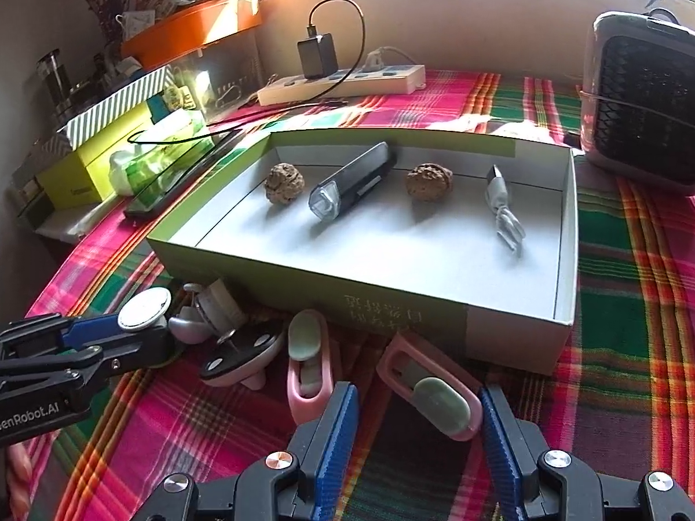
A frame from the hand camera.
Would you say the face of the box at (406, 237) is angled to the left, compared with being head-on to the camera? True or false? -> True
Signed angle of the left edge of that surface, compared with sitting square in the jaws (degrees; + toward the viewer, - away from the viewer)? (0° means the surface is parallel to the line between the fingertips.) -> -6
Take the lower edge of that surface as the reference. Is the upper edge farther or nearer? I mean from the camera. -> Farther
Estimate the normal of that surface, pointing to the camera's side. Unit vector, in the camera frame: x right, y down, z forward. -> [-0.23, -0.71, -0.67]
